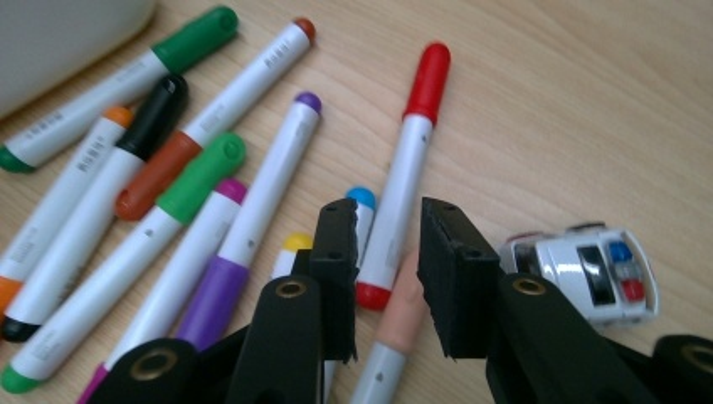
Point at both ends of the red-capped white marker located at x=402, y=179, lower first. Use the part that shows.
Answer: x=367, y=308 and x=439, y=42
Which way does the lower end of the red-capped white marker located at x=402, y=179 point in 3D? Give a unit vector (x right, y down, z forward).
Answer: (-0.28, 0.92, -0.27)
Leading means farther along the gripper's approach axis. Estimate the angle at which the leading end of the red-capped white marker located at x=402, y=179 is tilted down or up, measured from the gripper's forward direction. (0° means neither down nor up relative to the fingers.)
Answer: 56 deg up
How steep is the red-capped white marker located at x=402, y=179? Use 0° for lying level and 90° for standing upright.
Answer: 1 deg
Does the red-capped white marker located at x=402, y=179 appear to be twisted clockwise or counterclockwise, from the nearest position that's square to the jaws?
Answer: clockwise
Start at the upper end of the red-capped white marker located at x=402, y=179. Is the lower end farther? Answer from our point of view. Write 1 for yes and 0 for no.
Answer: 0
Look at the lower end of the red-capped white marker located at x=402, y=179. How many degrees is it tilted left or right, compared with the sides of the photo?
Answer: 15 deg left
